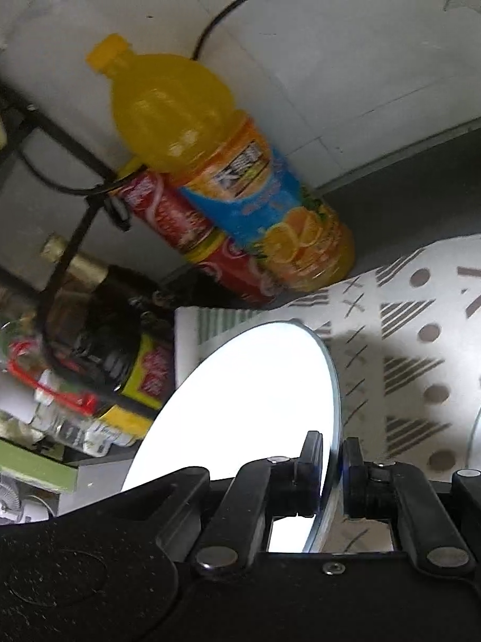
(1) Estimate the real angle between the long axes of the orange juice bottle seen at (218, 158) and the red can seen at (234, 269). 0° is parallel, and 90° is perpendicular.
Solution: 4°
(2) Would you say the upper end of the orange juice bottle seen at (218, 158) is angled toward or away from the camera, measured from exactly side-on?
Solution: Toward
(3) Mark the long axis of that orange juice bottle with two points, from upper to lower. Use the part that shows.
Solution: (98, 43) and (336, 283)
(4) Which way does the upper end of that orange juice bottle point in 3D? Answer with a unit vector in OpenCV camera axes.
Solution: x=-0.69, y=-0.54, z=-0.48
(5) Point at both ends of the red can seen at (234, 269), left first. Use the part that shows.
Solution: (195, 238) and (272, 299)
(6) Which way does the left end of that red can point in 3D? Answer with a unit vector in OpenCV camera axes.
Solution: x=-0.70, y=-0.48, z=-0.53
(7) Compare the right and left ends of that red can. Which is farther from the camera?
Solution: Right
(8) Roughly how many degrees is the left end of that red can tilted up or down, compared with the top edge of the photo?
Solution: 38° up
